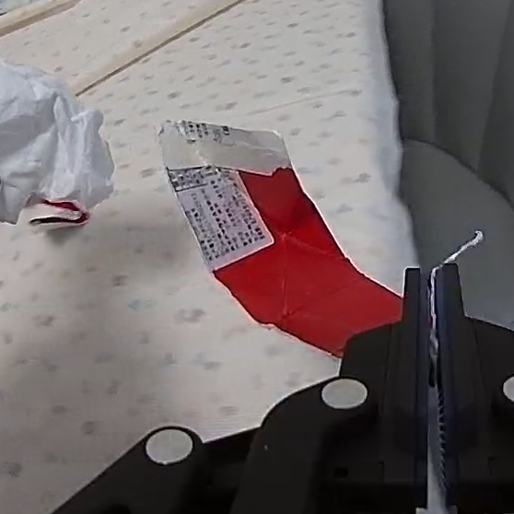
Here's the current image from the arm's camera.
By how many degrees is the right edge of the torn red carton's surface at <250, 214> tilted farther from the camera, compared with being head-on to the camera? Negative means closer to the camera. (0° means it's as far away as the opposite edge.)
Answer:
-2
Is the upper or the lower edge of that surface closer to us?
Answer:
Lower.
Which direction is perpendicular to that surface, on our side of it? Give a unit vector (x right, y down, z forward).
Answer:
(-0.02, -0.14, -0.99)
